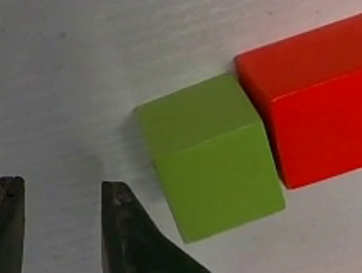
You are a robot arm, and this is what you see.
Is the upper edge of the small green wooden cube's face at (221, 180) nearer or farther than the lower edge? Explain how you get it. Normal (right, down, forward): x=0.22, y=0.46, z=-0.86
Result: Nearer
